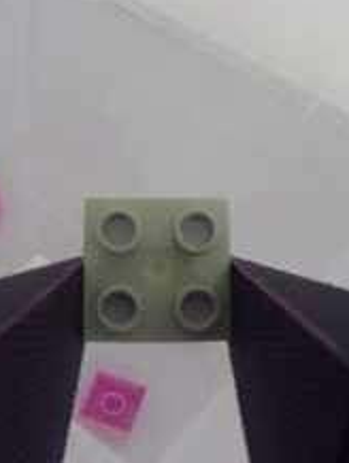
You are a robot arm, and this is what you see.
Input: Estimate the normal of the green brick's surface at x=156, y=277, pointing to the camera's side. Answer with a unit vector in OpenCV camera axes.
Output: (0.06, -0.12, -0.99)
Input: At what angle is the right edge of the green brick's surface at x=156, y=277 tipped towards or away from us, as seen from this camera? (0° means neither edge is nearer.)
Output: Away from us by 1°.
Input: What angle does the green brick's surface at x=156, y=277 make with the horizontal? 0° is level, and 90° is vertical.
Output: 30°.
